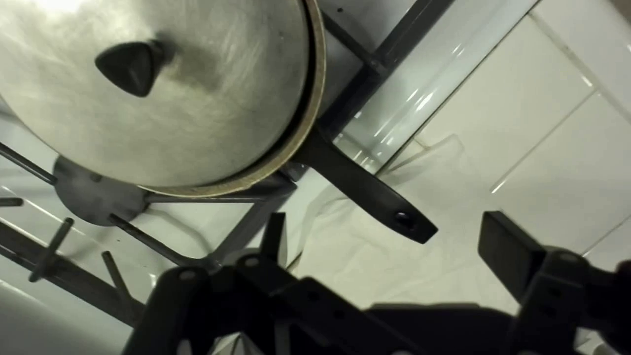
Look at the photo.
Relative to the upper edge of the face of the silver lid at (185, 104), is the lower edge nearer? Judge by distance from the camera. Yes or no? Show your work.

Normal (right, down, forward): [0.12, 0.51, -0.85]
Result: No

